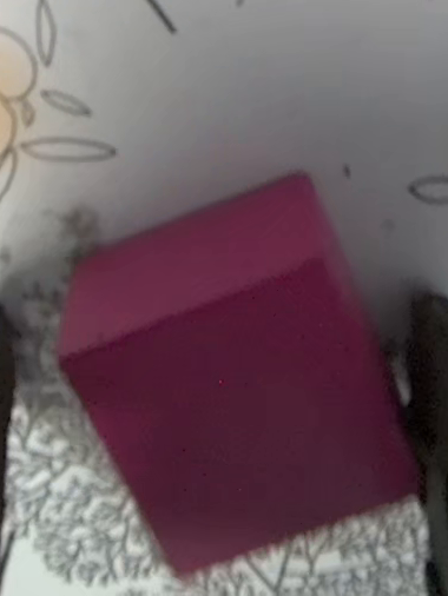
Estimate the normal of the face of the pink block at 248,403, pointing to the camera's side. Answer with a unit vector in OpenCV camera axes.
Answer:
[0.08, 0.65, -0.76]
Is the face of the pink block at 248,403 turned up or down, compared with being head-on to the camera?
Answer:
down
